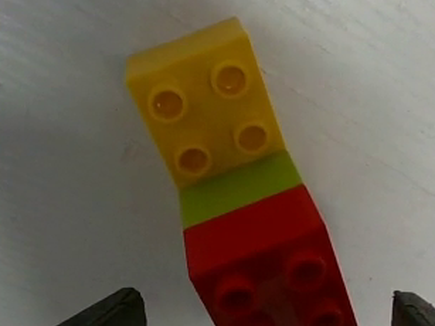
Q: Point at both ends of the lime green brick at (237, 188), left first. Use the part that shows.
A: (177, 212) and (295, 165)
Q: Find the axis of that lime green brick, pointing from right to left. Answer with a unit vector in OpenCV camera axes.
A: x=-0.93, y=0.37, z=0.05
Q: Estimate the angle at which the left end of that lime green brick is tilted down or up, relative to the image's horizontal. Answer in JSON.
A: {"direction": "down", "degrees": 22}
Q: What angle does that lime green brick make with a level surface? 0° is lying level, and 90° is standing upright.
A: 1°
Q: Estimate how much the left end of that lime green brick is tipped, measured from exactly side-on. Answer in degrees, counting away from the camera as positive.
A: 2
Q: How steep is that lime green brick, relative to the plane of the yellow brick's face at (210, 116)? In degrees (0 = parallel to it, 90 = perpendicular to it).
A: 3°
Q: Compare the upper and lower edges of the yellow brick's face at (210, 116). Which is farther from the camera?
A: lower
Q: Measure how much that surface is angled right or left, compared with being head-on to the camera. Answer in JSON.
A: {"direction": "right", "degrees": 2}
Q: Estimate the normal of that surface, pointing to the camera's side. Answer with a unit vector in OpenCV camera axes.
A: x=0.04, y=0.36, z=-0.93
